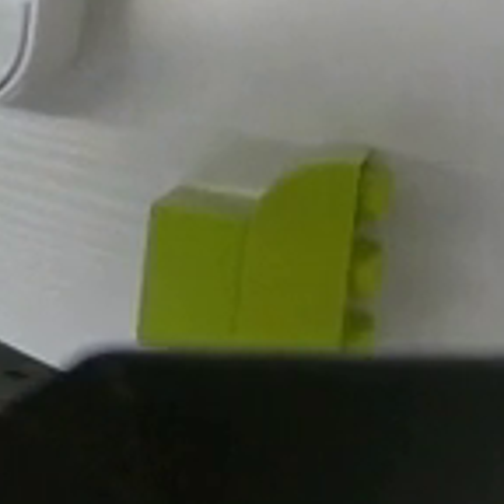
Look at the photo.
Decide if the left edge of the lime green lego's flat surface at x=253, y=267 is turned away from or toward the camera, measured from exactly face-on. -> away
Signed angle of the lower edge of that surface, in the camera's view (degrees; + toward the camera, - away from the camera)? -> -8
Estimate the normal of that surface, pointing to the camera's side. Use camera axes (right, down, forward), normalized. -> x=-0.16, y=0.12, z=-0.98
